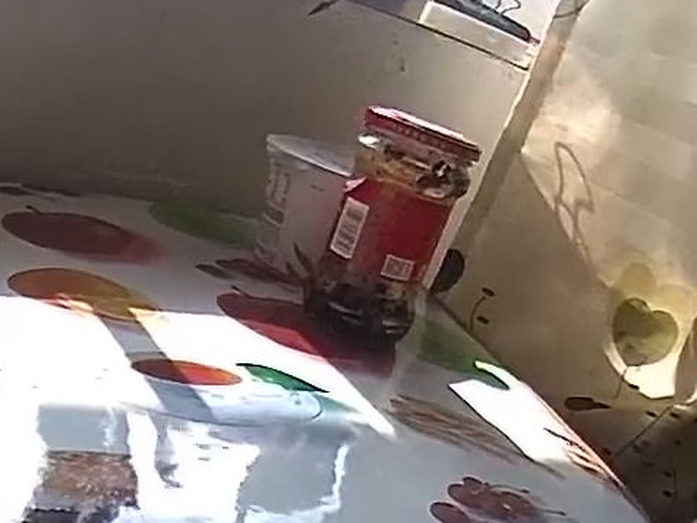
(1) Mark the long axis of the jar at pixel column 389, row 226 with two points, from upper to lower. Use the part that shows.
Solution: column 428, row 120 and column 350, row 334
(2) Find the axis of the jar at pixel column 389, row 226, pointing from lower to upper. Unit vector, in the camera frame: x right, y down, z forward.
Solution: x=0.32, y=-0.92, z=-0.24
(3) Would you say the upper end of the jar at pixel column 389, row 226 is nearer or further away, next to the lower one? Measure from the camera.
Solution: Nearer.
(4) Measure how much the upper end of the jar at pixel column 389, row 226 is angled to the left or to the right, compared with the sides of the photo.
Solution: Right by 20 degrees.
